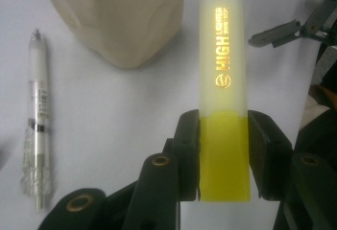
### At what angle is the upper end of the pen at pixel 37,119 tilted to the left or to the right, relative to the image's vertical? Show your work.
Ends: upper 39,29; lower 36,210
Result: right by 1°

